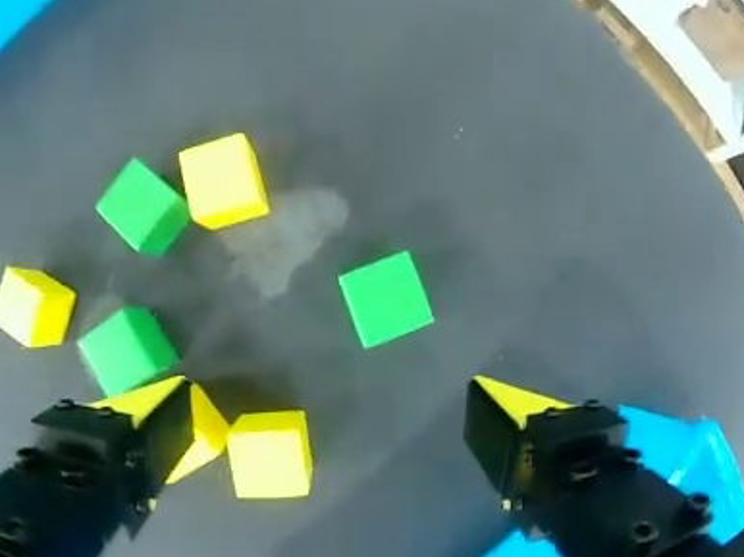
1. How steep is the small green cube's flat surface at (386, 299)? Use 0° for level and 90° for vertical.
1 degree.
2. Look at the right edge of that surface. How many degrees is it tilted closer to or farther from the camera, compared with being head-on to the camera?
Farther by 7 degrees.
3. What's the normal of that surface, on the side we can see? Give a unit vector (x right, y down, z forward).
x=0.09, y=-0.02, z=-1.00
